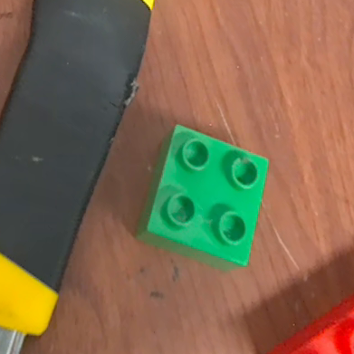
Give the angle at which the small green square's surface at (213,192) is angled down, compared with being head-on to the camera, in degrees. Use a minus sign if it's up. -11
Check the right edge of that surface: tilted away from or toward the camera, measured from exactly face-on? away
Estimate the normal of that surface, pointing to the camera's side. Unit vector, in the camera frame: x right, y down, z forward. [0.21, -0.20, -0.96]
